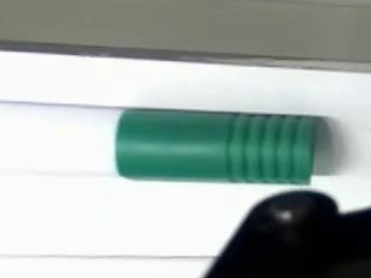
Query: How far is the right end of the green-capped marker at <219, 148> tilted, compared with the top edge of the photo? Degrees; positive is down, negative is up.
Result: 1
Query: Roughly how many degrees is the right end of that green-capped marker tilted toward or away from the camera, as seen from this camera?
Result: 4 degrees toward the camera
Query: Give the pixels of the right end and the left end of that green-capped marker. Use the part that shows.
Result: <315, 150> and <115, 145>
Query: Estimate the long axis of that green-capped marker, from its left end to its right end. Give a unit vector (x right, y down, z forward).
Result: (0.99, 0.03, -0.11)
